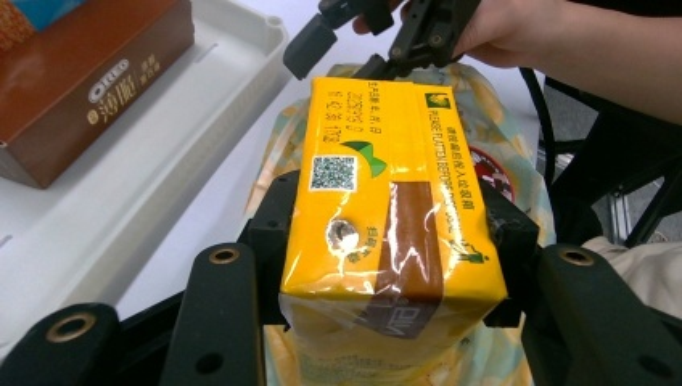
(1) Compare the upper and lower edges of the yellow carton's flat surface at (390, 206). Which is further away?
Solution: upper
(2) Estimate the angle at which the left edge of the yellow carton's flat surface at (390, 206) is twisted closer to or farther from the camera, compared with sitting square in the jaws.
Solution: closer by 4°
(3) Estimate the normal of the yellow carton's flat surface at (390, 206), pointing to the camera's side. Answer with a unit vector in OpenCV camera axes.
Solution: (0.06, -0.57, -0.82)
